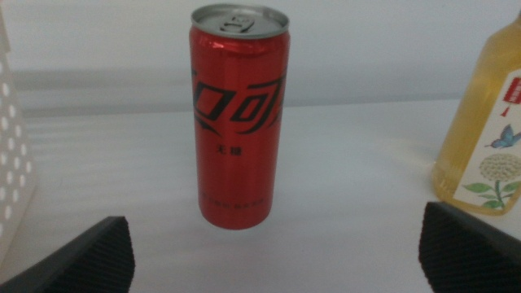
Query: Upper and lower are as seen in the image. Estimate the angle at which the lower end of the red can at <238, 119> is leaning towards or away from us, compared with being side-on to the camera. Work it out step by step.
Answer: Ends: lower <235, 229>; upper <241, 5>
Axis, upper to lower (right, down, forward): (-0.06, 0.80, 0.59)
Result: 36 degrees away from us
